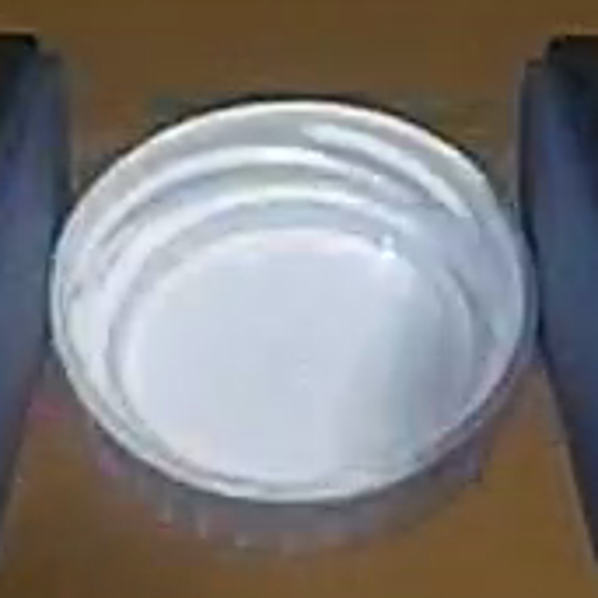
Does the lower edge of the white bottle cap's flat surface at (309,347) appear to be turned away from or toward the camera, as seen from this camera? toward the camera
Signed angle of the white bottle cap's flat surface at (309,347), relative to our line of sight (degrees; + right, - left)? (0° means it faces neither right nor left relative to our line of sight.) -2
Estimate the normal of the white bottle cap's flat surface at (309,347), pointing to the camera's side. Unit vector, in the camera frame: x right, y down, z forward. (-0.04, -0.24, -0.97)
